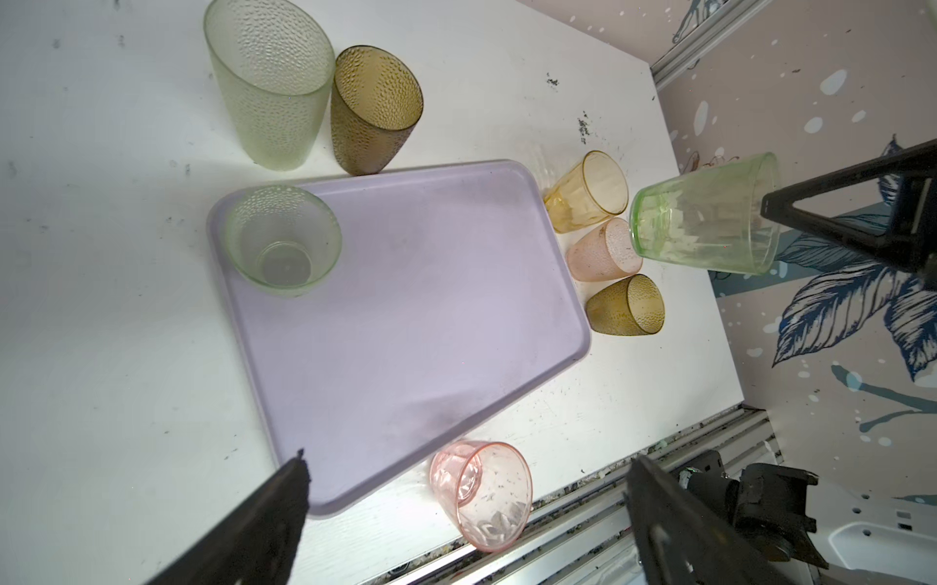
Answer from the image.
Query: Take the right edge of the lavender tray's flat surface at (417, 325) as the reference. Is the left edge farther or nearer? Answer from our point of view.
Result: nearer
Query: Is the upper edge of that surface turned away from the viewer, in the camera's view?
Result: yep
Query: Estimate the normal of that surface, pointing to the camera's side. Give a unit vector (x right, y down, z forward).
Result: x=0.47, y=-0.23, z=-0.85
